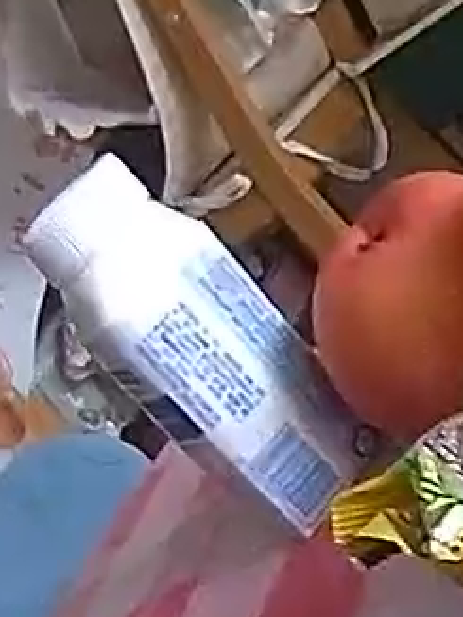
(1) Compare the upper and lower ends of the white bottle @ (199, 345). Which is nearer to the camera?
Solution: The upper end.
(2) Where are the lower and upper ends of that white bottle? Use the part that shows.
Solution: (343, 497) and (61, 191)
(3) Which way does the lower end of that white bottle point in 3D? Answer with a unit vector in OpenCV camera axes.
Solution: x=0.68, y=0.72, z=0.15
